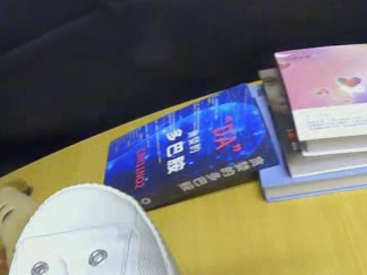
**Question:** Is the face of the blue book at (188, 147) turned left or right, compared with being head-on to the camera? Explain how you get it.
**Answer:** Normal (right, down, forward): x=-0.49, y=-0.67, z=-0.56
Result: Left.

